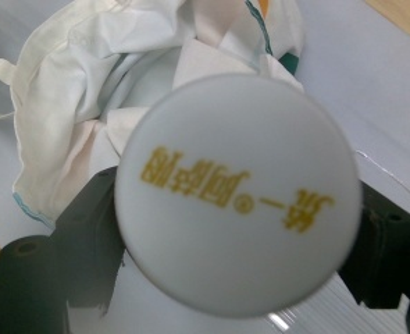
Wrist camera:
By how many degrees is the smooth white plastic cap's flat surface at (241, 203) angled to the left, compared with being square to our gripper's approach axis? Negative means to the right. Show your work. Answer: Normal (right, down, forward): x=0.01, y=-0.11, z=-0.99
Fingers: x=-0.04, y=-0.30, z=0.95
Result: 3
